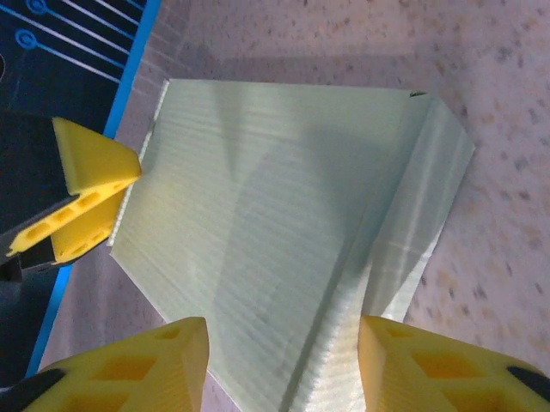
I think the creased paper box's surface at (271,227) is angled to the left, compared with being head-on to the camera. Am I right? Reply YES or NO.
YES
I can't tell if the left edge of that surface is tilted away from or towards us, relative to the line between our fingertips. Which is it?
Away
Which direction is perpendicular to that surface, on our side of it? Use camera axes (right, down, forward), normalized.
(-0.65, -0.22, -0.73)
